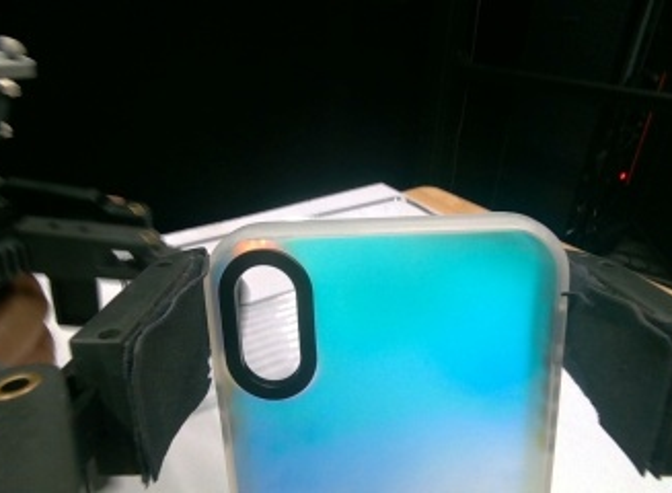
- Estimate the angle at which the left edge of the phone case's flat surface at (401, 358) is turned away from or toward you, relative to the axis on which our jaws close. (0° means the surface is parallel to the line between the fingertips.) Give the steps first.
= Normal (right, down, forward): (-0.01, 0.21, -0.98)
Line between the fingertips: (1.00, 0.01, 0.00)
Result: 0 degrees
